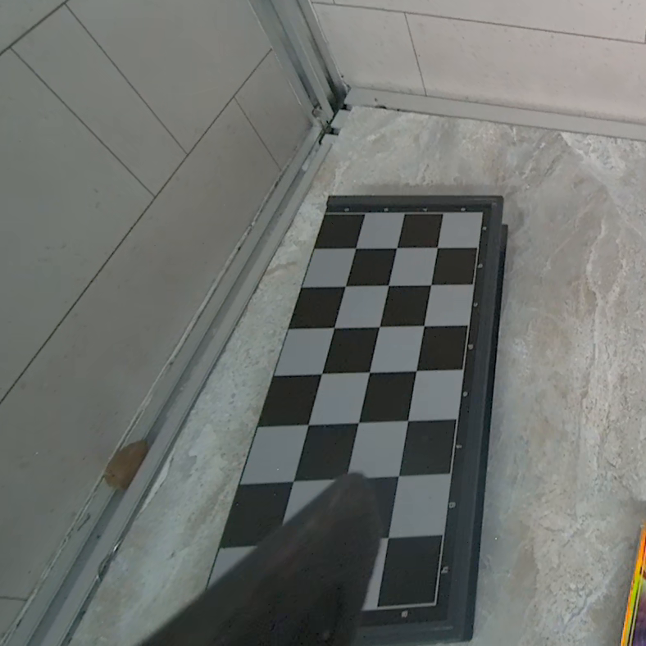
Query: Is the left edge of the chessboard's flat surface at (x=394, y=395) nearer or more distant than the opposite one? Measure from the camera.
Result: More distant
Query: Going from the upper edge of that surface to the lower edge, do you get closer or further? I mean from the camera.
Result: Closer
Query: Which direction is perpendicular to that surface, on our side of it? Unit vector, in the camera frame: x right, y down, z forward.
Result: [-0.35, -0.44, -0.83]
